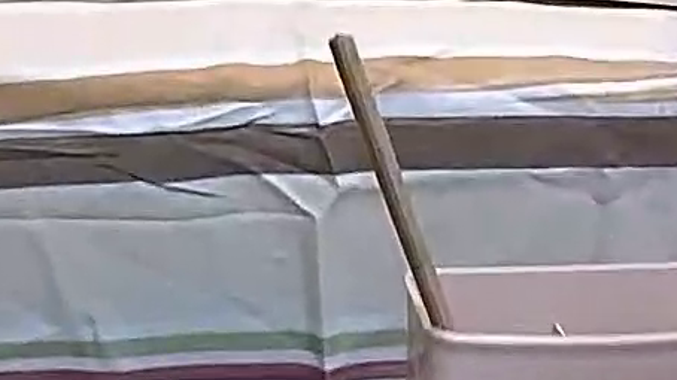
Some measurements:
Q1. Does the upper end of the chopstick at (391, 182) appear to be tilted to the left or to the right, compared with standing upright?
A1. left

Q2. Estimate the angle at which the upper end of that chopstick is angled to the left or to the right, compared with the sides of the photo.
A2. left by 20°

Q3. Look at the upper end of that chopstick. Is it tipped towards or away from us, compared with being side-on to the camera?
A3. towards

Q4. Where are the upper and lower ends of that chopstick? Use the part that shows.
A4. (338, 34) and (443, 330)

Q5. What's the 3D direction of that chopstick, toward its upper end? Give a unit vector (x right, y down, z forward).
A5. [-0.33, -0.84, -0.43]

